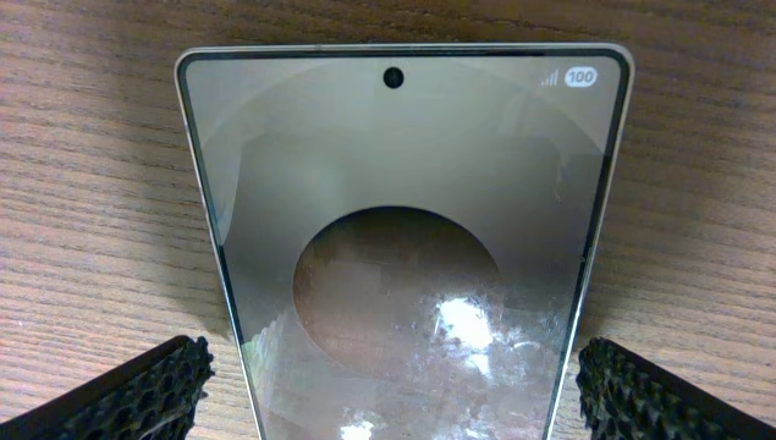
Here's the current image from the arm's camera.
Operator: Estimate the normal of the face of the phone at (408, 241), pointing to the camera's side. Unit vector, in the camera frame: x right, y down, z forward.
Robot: [-0.08, 0.42, -0.90]
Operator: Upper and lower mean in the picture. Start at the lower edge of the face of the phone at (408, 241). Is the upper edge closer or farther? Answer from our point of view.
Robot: Closer.
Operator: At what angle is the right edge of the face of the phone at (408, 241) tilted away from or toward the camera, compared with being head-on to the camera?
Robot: 2° toward the camera.
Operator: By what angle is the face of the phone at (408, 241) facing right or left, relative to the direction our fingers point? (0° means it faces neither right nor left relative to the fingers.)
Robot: 4° left.
